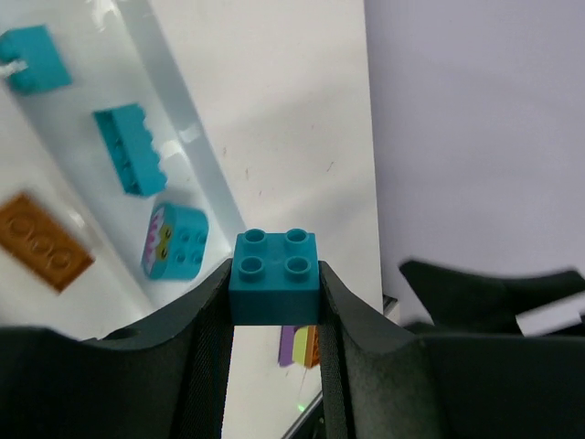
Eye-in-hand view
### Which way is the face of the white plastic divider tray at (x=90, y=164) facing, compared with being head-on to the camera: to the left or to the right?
Right

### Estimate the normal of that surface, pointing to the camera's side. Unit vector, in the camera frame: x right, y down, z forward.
[0.76, 0.16, -0.64]

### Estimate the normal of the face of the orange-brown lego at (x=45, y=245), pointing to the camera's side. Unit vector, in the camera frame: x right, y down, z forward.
[0.71, 0.21, -0.67]

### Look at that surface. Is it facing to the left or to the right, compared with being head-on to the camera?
Right

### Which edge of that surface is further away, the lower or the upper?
Lower

